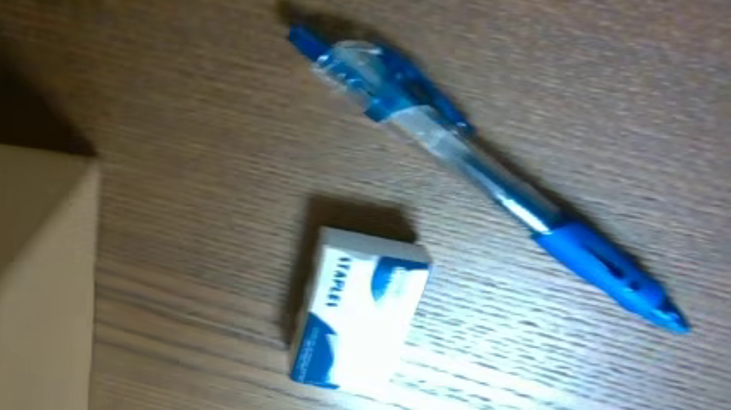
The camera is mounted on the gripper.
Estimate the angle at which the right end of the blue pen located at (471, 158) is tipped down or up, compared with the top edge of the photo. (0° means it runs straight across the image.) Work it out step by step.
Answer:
Ends: right (683, 333); left (299, 17)
Result: down by 39 degrees
